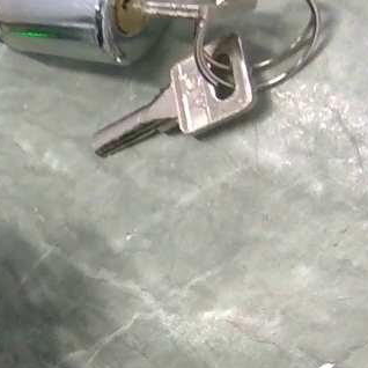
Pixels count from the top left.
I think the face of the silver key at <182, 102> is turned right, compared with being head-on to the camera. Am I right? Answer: nope
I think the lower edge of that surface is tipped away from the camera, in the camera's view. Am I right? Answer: nope
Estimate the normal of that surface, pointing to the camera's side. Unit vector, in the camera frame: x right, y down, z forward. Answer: x=-0.53, y=-0.14, z=-0.84
